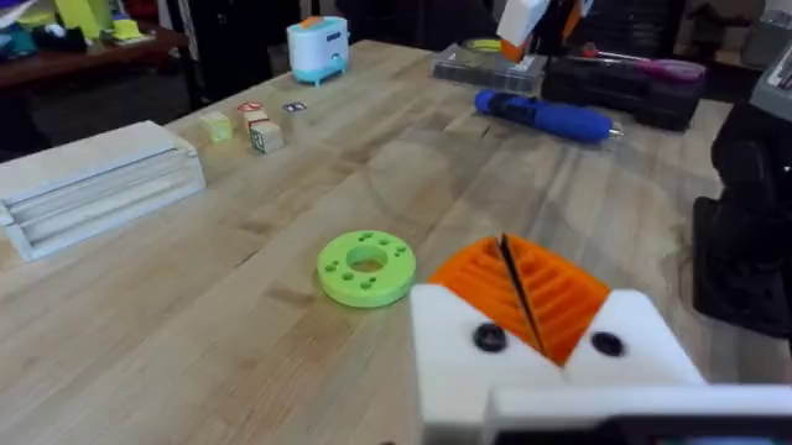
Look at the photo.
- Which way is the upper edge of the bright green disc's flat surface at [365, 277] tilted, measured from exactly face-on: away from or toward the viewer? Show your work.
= Normal (right, down, forward): x=0.03, y=-0.79, z=-0.61
Result: Away
